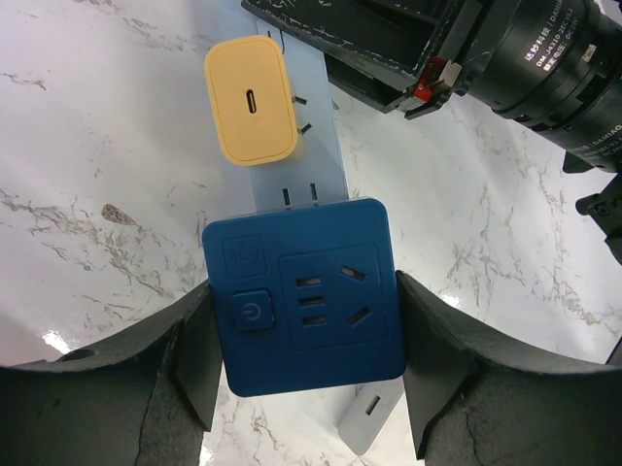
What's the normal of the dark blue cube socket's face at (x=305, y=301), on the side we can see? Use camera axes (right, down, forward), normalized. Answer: x=-0.01, y=0.08, z=-1.00
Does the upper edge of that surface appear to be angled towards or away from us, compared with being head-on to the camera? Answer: Towards.
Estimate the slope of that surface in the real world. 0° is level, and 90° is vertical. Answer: 26°.
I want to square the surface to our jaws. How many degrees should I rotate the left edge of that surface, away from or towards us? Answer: 0°.
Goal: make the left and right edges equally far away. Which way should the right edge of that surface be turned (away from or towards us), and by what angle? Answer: Turn it away from us by 2°.
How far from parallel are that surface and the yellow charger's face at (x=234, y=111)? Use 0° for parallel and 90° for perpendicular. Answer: 4°.
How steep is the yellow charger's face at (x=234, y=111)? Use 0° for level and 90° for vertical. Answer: 27°.
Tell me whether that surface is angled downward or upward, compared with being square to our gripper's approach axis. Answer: Up.
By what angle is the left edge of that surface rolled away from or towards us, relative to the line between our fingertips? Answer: Away by 1°.
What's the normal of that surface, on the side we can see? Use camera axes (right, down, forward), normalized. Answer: x=-0.03, y=0.14, z=-0.99
